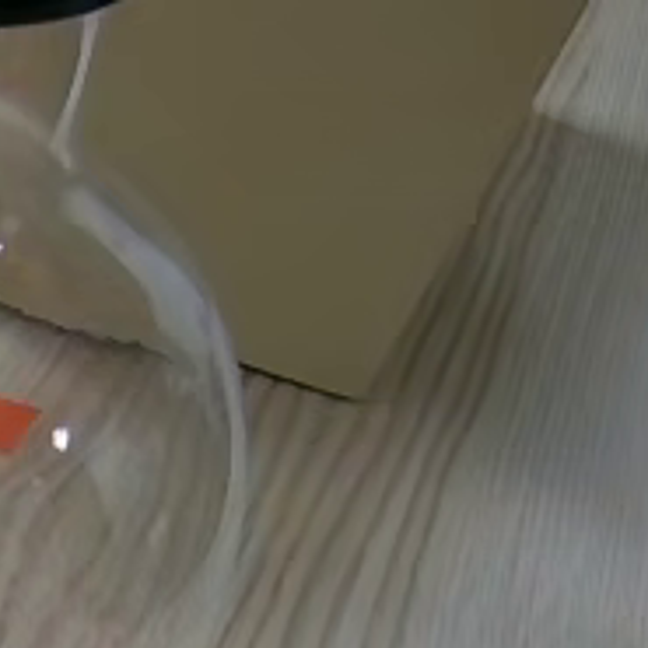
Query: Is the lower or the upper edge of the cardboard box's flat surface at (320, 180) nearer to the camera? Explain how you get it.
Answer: Normal (right, down, forward): (-0.15, 0.41, -0.90)
Result: Upper
